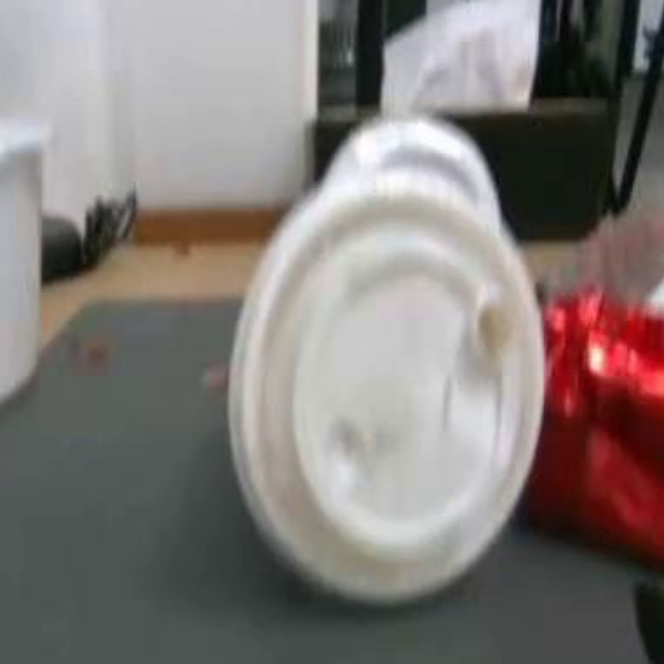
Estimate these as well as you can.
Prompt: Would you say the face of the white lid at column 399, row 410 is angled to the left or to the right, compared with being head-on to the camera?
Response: right

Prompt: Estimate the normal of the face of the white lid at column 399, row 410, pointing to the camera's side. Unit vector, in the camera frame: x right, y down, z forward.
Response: x=0.29, y=0.00, z=-0.96

